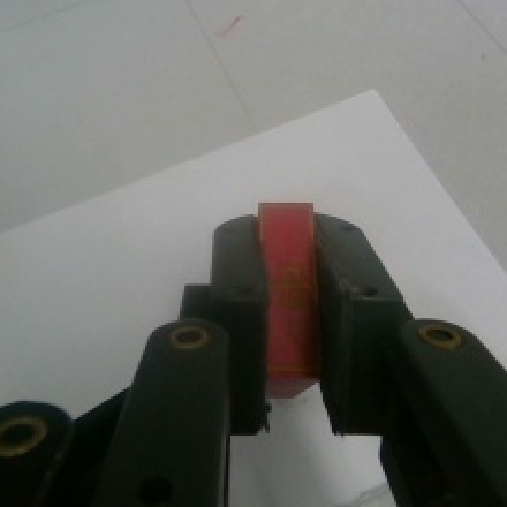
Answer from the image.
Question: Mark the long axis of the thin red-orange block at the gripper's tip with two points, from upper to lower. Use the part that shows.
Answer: (288, 202) and (297, 397)

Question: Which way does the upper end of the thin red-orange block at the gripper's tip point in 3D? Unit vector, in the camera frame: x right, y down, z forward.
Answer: x=-0.01, y=-0.92, z=0.40

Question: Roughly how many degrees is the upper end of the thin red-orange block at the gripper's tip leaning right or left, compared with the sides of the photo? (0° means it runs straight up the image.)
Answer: Left by 3°.

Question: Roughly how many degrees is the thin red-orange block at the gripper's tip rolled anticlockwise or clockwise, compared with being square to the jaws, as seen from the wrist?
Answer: 0°.

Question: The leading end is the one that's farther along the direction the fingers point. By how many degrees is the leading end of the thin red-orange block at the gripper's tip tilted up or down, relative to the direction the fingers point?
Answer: Up by 47°.

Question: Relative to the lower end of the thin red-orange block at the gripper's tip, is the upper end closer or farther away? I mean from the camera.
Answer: Farther away.

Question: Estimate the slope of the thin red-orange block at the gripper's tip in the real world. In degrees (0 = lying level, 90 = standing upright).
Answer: 1°.

